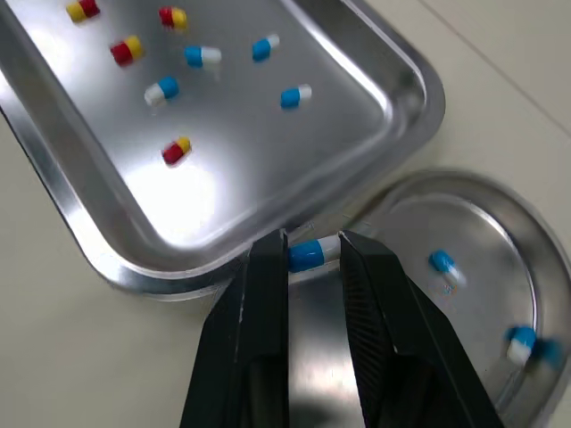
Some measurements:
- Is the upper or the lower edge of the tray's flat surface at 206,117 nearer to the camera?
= The lower edge.
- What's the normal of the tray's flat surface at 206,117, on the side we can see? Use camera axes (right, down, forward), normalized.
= [0.08, -0.36, -0.93]
